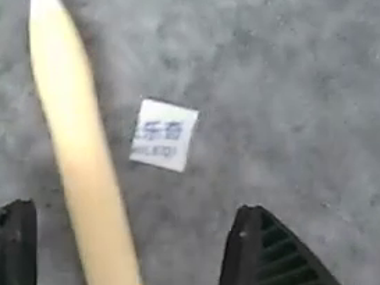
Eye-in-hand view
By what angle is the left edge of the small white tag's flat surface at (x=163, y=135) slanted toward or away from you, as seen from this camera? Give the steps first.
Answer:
Normal (right, down, forward): x=0.32, y=0.17, z=-0.93
Result: Toward by 17°.
